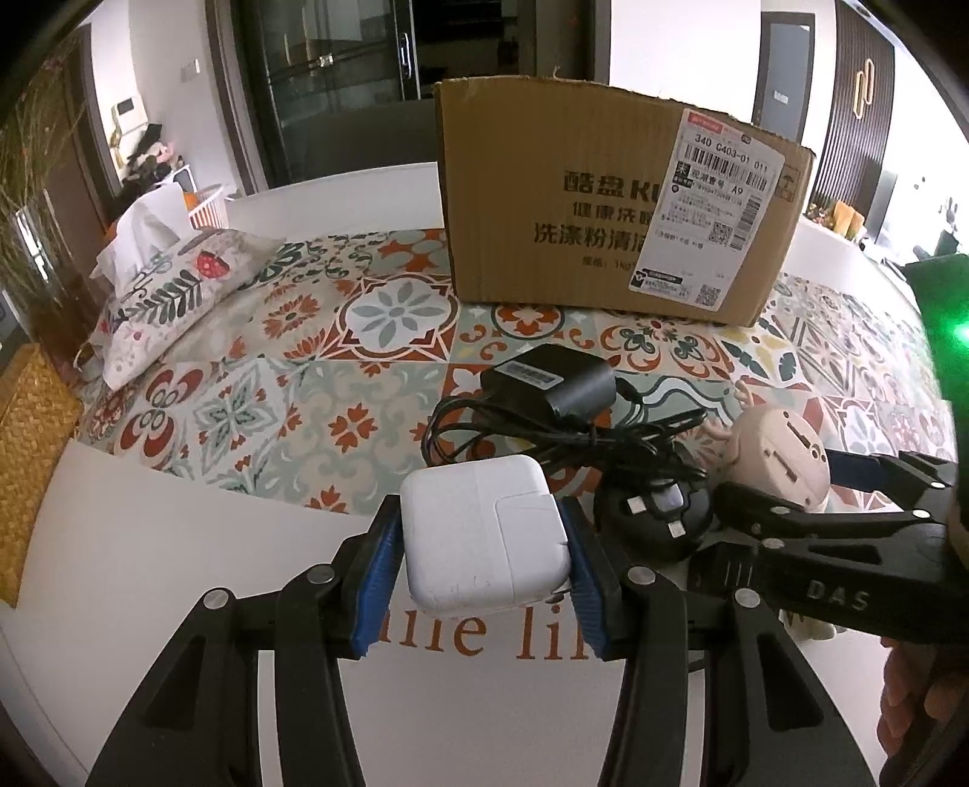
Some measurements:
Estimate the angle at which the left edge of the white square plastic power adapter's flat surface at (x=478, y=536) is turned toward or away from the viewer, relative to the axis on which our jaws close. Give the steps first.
Normal (right, down, forward): [-0.01, -0.66, -0.75]
Line between the fingertips: [1.00, 0.01, 0.02]
Result: 2 deg away from the viewer

